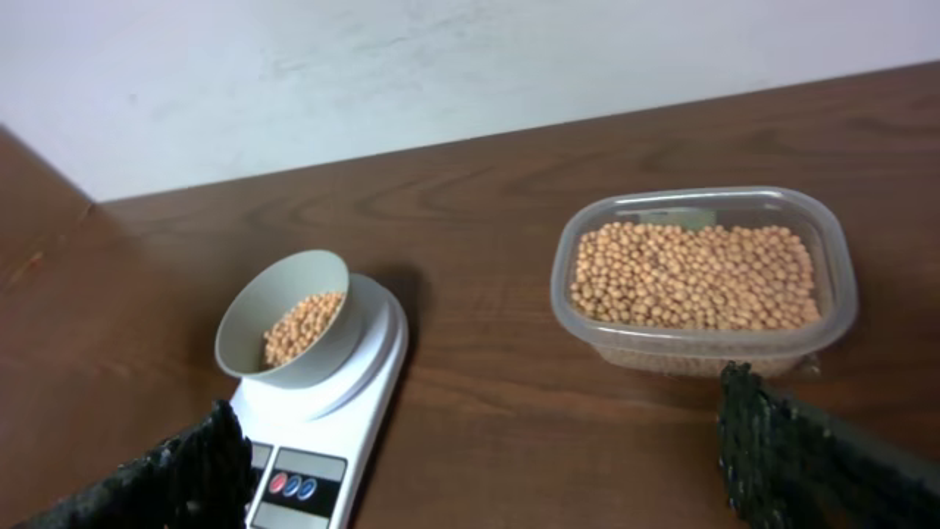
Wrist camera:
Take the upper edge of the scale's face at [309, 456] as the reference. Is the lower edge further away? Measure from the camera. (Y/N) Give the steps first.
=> Normal (right, down, forward): (-0.36, -0.57, -0.74)
Result: N
